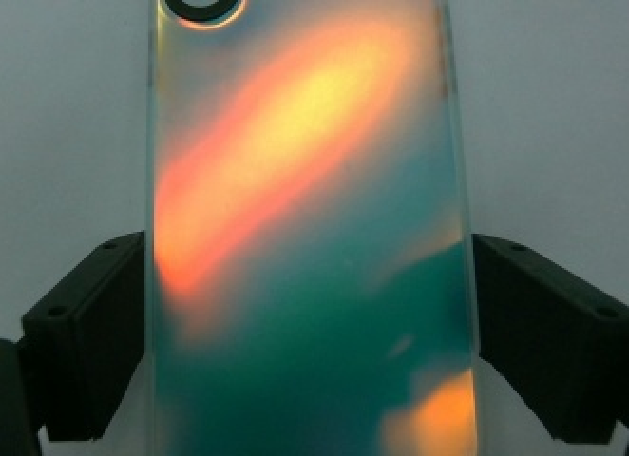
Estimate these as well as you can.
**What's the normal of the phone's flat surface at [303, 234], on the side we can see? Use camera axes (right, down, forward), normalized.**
[0.13, -0.14, -0.98]

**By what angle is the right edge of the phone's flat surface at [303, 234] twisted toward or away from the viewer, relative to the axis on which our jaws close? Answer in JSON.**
{"direction": "away", "degrees": 2}

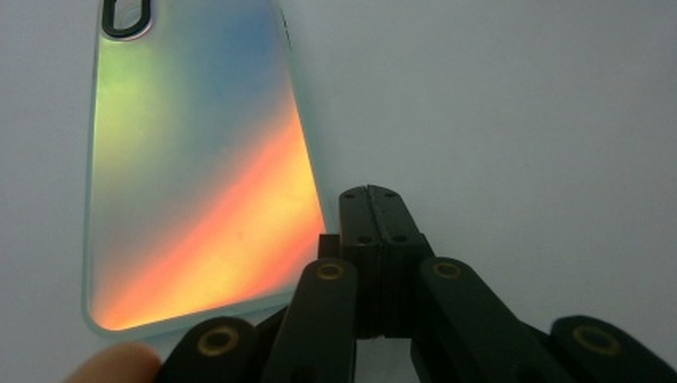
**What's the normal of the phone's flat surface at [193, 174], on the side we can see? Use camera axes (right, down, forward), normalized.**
[-0.02, -0.37, -0.93]

